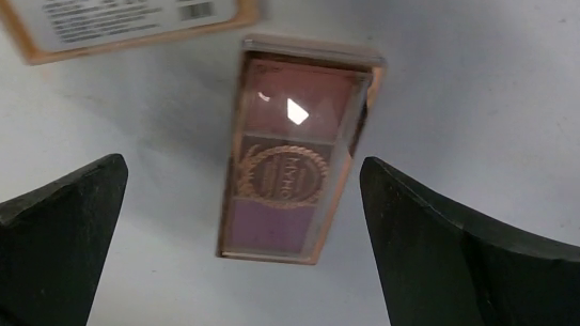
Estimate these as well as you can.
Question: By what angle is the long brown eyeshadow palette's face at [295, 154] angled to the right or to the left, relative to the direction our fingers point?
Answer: 2° right

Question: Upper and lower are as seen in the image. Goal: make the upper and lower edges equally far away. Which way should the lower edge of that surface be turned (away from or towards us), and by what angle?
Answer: turn it 41° towards us

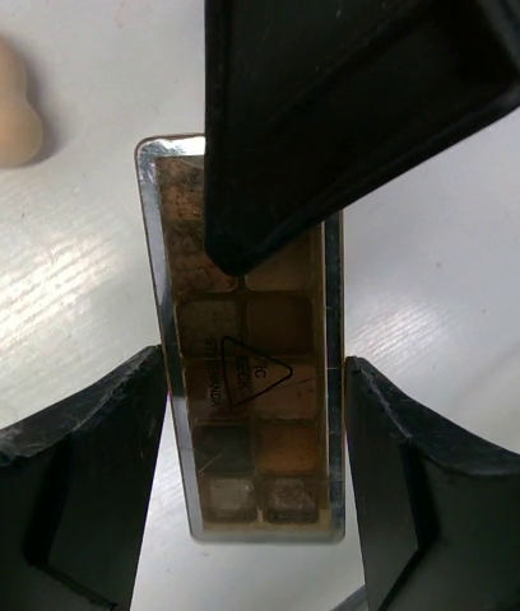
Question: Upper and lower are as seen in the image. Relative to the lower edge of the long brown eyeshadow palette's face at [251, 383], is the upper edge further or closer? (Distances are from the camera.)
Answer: closer

